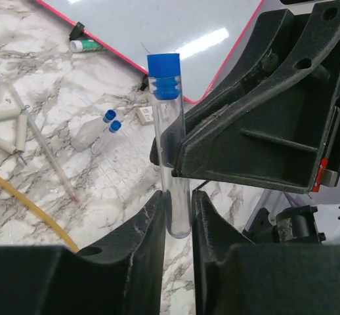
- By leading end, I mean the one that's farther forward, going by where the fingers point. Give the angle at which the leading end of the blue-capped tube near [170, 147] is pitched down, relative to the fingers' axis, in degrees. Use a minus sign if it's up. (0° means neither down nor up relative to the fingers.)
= -62
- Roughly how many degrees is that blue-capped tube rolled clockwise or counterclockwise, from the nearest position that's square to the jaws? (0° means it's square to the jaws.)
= counterclockwise by 4 degrees
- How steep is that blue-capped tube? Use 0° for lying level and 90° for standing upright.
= 38 degrees
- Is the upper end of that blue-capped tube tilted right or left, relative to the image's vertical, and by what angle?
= left by 6 degrees
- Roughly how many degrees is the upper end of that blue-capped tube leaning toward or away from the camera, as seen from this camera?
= toward by 21 degrees
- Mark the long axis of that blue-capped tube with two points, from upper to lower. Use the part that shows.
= [161, 54] and [179, 238]
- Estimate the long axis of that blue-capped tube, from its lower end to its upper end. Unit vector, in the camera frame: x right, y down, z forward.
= x=-0.09, y=-0.93, z=-0.36
